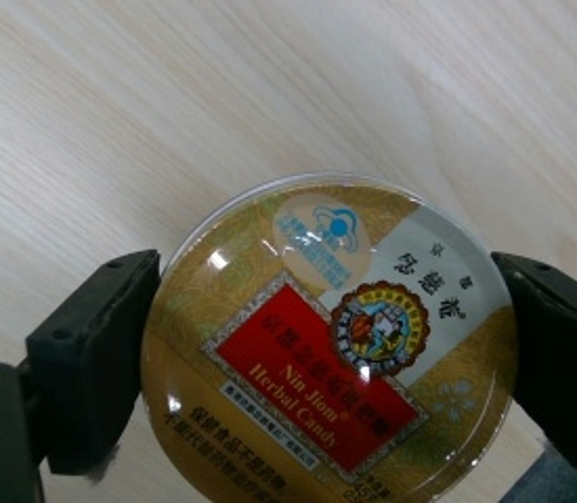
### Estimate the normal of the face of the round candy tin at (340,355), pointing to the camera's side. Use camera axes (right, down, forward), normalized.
(0.06, 0.18, -0.98)

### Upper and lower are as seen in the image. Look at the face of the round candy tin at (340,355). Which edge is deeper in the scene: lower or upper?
Lower.

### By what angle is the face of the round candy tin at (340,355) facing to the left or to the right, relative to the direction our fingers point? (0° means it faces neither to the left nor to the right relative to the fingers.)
Right by 3°.

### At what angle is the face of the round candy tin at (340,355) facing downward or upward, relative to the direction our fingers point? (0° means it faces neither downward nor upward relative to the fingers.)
Up by 8°.

